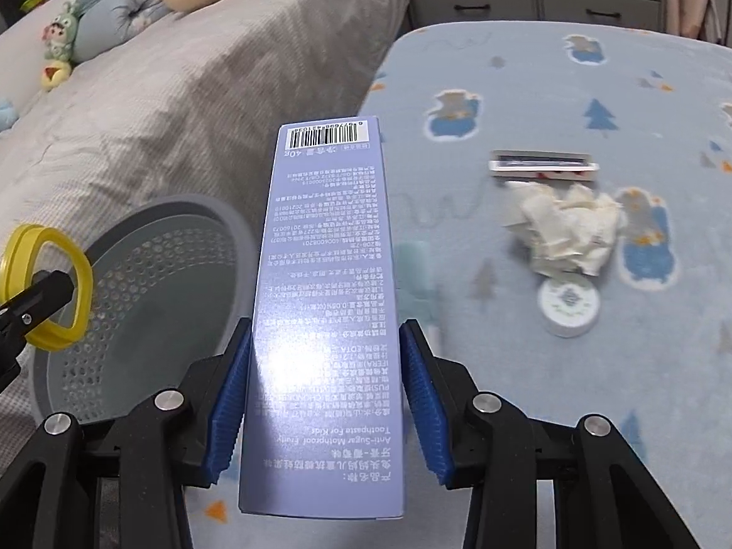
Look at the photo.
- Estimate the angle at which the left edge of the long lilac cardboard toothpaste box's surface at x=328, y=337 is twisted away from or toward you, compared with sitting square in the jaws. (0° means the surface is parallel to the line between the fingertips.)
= away by 9 degrees
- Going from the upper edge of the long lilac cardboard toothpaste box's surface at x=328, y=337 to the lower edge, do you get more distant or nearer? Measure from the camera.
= nearer
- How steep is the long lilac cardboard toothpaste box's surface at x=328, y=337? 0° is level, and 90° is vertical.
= 10 degrees
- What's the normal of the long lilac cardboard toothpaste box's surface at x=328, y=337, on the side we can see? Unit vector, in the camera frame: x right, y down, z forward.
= x=-0.07, y=-0.49, z=-0.87
